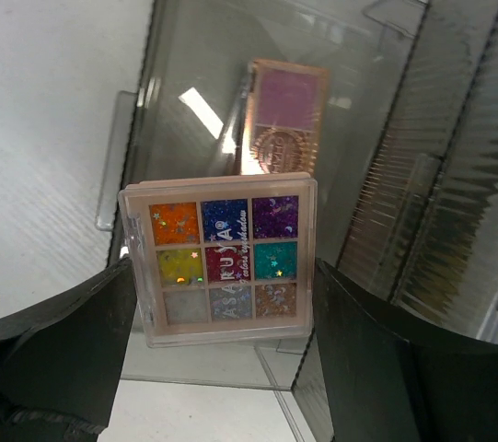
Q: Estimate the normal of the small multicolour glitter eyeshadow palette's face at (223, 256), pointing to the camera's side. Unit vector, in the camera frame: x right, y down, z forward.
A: (0.08, 0.41, -0.91)
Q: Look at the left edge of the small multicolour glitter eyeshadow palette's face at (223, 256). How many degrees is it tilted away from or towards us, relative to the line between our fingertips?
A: Towards by 3°.
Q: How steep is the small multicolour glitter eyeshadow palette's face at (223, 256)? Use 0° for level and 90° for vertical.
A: 14°.
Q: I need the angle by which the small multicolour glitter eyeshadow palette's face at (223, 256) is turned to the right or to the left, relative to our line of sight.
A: Right by 1°.
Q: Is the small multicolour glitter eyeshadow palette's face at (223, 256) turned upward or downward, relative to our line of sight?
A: Down.
